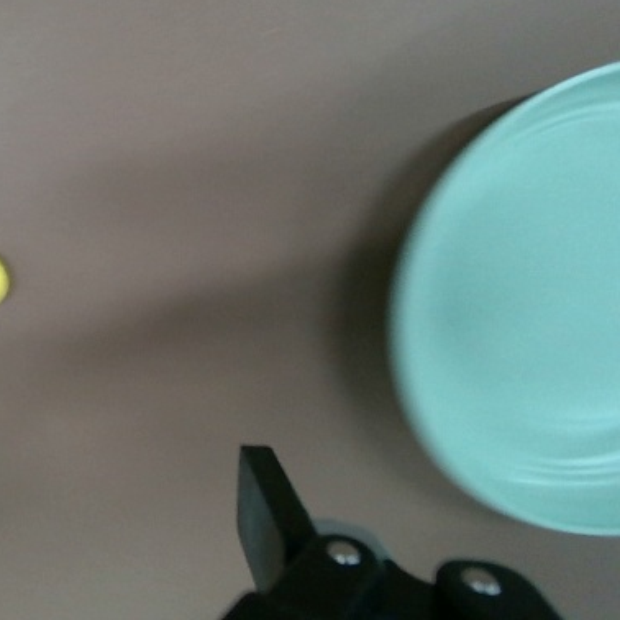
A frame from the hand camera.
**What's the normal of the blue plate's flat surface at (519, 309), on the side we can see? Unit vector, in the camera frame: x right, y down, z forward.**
x=0.36, y=0.29, z=-0.88

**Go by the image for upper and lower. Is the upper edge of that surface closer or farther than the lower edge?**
closer

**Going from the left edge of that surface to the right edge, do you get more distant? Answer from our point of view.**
yes

